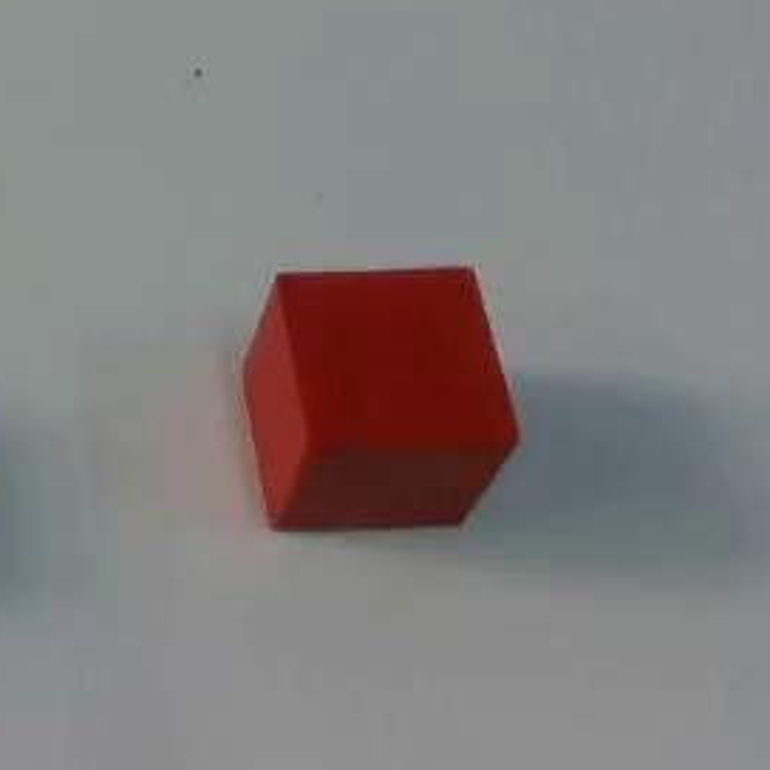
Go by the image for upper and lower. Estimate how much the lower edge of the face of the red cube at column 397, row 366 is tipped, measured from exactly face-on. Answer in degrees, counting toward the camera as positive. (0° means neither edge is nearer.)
30
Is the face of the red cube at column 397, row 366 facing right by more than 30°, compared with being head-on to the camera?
Nope.
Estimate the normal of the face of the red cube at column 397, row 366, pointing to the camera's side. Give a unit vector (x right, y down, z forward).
(0.24, -0.48, -0.84)
